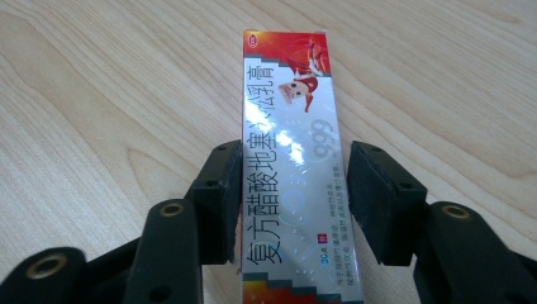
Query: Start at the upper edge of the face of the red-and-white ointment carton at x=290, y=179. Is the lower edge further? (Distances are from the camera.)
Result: No
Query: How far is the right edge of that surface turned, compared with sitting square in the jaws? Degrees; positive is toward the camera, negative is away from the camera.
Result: -2
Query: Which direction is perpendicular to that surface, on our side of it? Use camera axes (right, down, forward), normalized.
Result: [0.05, -0.39, -0.92]
